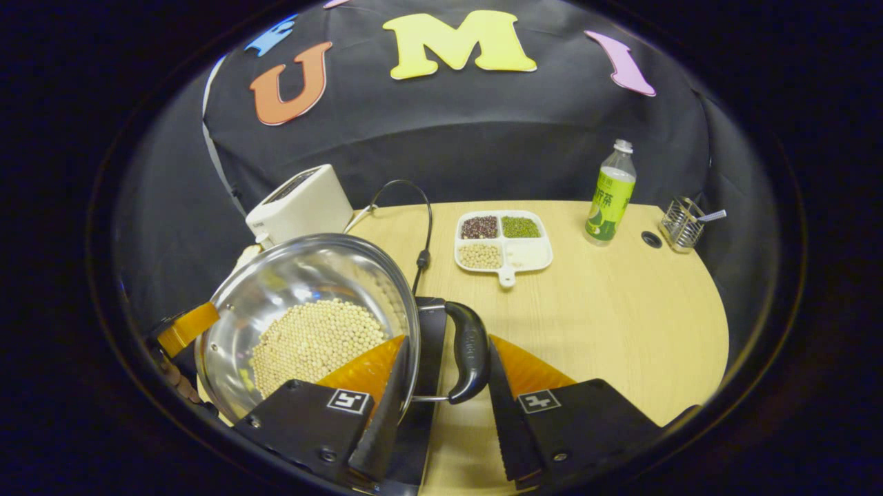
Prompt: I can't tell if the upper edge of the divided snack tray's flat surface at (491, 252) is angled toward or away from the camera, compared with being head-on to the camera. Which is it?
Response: Away

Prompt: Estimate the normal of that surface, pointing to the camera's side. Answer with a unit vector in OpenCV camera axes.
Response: x=-0.15, y=-0.68, z=-0.71

